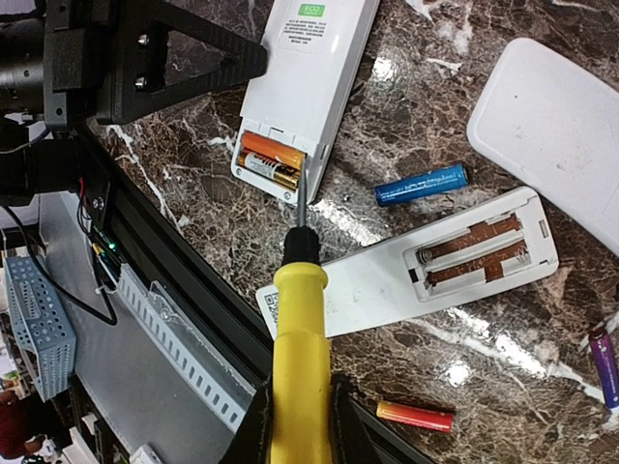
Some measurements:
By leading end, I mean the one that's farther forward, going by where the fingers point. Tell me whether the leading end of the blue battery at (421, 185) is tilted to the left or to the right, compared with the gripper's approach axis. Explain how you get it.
Ends: left (376, 198); right (465, 173)
Axis, right to left (right, down, forward): x=-0.82, y=0.21, z=0.53
Fingers: x=-0.02, y=-0.43, z=0.90
Result: left
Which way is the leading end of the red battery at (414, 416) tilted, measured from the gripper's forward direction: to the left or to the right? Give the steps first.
Ends: left (377, 408); right (452, 423)
Axis, right to left (right, down, forward): x=-0.85, y=-0.02, z=0.53
Fingers: x=-0.02, y=-0.43, z=0.90
Result: left
